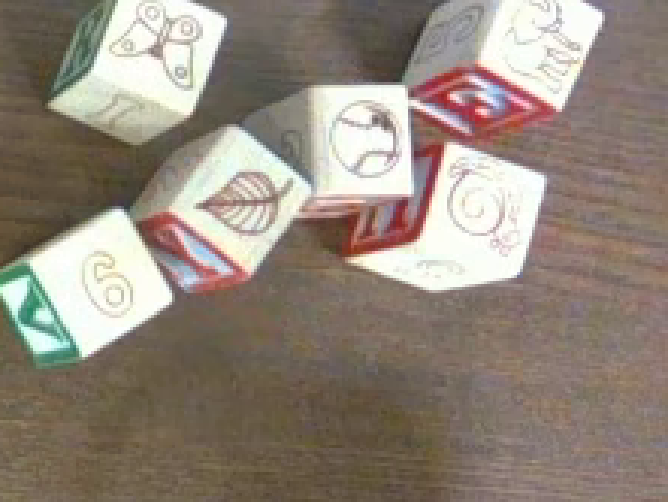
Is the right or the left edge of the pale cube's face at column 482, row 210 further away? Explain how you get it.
Normal (right, down, forward): (0.60, -0.16, -0.78)
Result: Right
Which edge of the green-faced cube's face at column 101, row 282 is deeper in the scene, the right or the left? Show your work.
Normal (right, down, forward): (0.60, -0.17, -0.79)
Result: Right
